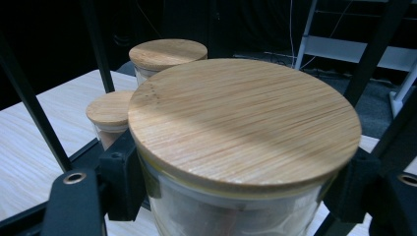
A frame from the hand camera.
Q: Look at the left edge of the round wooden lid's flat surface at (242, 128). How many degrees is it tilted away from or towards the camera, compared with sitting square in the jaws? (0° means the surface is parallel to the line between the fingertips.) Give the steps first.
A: Normal (right, down, forward): (0.03, -0.79, -0.62)
Line between the fingertips: (1.00, 0.01, 0.01)
Result: 1° towards the camera
